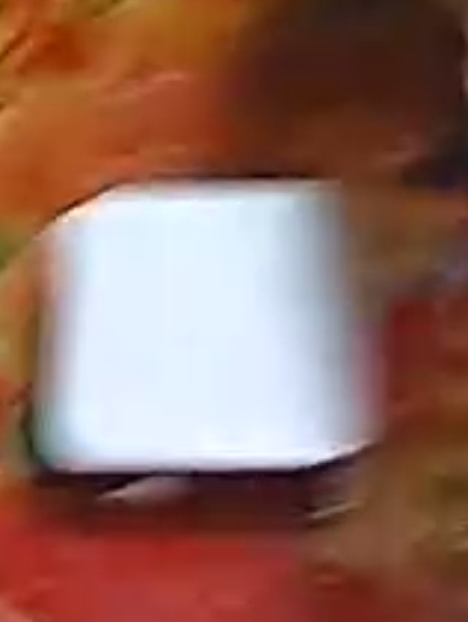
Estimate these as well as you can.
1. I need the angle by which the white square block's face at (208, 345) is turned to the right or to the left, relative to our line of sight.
0 degrees
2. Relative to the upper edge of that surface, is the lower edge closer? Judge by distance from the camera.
yes
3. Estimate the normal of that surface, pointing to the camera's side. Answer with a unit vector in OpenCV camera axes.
[0.00, -0.40, -0.92]
